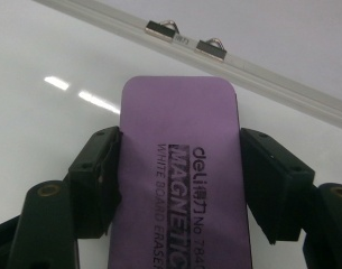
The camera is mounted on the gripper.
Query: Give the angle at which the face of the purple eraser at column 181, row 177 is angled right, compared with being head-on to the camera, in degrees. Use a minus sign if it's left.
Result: 4
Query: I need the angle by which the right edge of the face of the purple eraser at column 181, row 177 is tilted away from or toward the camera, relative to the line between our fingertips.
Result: 3° toward
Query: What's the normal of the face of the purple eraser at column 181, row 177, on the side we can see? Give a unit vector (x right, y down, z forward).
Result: [0.02, -0.29, -0.96]
